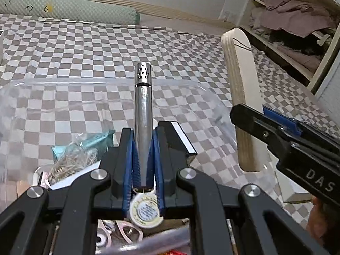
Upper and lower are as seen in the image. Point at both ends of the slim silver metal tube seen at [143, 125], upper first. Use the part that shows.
[143, 62] and [143, 187]
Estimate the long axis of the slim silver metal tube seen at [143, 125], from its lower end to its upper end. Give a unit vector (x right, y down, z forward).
[-0.04, -0.96, 0.28]
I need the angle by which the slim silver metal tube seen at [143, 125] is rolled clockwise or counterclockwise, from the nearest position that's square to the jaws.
1° clockwise
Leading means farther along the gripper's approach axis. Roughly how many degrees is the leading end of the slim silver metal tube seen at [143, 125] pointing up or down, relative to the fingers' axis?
46° up
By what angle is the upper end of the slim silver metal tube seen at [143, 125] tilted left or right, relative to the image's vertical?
0°
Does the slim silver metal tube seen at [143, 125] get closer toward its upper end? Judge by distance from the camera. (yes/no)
no
